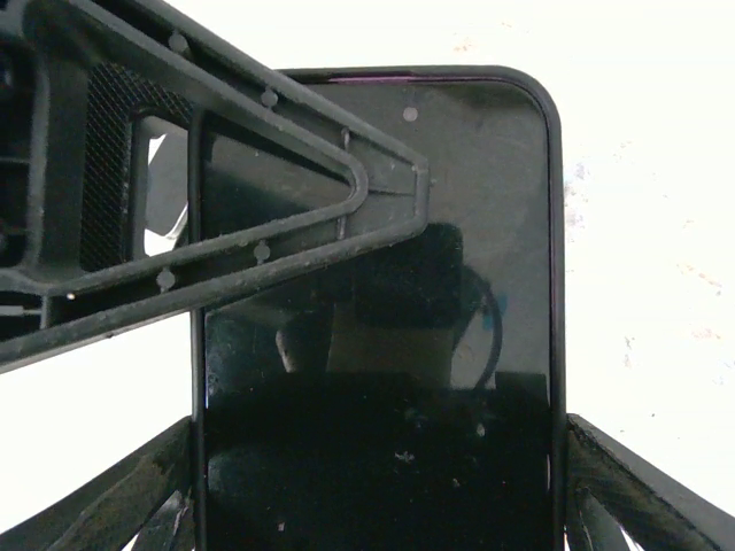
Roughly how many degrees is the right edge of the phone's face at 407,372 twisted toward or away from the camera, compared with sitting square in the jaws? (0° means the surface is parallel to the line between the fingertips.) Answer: toward the camera by 1 degree
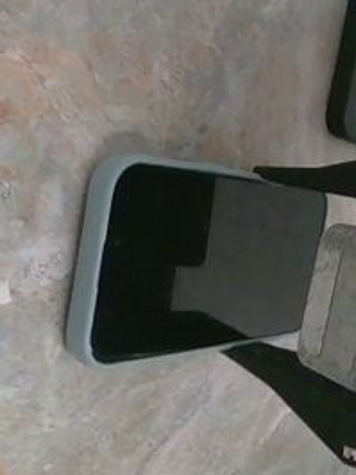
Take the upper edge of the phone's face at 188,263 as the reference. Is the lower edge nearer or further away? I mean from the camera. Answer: further away
